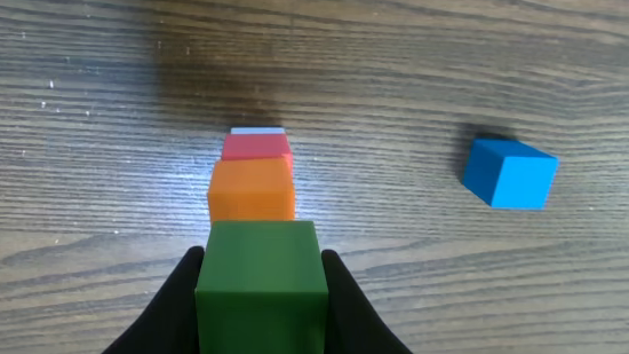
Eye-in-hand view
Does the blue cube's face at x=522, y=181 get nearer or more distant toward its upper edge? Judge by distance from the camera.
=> Nearer.
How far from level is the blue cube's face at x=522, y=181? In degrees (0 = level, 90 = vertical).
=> 2 degrees.
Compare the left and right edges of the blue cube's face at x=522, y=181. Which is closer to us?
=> Left.
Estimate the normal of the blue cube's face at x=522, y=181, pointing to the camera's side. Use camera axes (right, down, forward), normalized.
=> [0.14, 0.38, -0.91]
